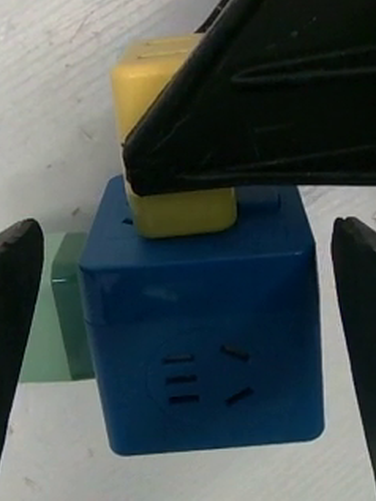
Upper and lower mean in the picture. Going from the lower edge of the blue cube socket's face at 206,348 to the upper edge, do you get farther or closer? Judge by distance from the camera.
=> closer
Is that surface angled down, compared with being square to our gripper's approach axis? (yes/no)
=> no
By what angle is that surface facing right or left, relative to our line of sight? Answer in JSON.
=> {"direction": "left", "degrees": 2}
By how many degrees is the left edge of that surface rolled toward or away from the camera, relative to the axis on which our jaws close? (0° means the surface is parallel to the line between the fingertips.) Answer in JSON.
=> {"direction": "away", "degrees": 1}
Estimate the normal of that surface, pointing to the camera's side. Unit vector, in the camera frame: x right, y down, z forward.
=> (-0.06, 0.38, -0.92)
